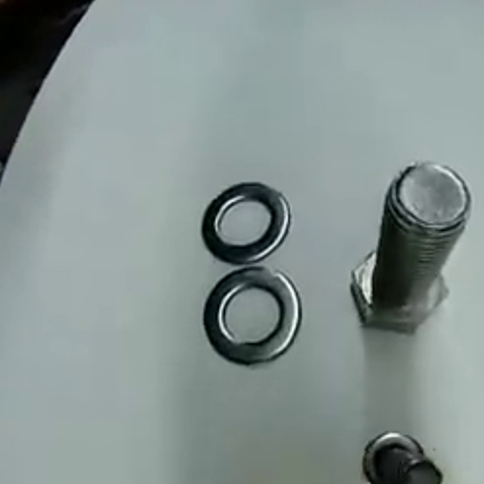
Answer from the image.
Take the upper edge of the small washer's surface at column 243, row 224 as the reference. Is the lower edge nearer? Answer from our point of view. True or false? true
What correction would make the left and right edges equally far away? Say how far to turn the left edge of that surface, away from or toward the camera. turn it 15 degrees toward the camera
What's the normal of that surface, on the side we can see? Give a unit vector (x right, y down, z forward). x=-0.23, y=-0.45, z=-0.86
